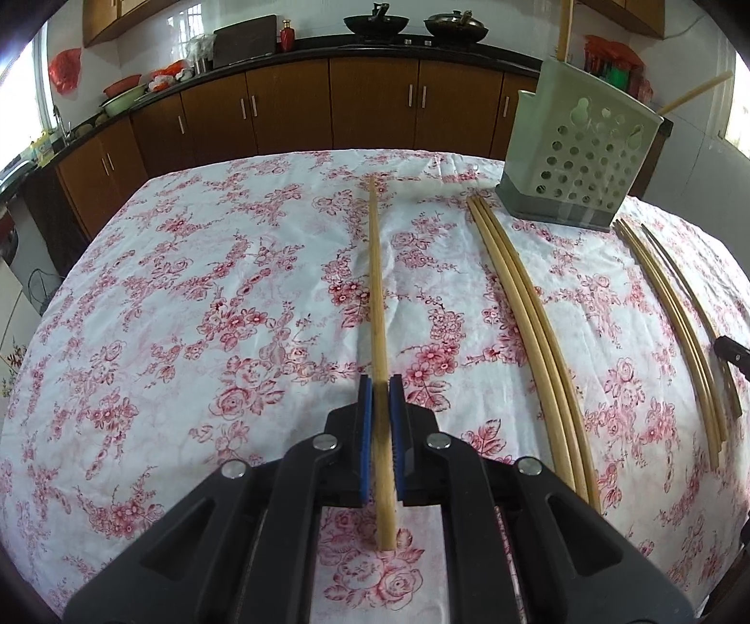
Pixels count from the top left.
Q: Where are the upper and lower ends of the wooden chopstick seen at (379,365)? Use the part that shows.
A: (372,176) and (386,551)
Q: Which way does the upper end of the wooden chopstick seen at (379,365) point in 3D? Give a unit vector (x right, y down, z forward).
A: [-0.02, -0.78, 0.63]
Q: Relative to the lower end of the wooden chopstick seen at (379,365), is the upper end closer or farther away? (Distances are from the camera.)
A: Farther away
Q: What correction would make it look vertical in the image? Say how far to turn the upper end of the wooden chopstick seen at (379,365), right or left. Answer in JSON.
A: {"turn": "right", "degrees": 2}
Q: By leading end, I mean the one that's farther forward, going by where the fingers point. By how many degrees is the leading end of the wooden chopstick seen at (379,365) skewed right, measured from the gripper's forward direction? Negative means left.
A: -2
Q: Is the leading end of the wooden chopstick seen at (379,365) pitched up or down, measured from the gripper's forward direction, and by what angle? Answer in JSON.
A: {"direction": "up", "degrees": 36}
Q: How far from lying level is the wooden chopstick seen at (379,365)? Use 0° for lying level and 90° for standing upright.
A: 1°
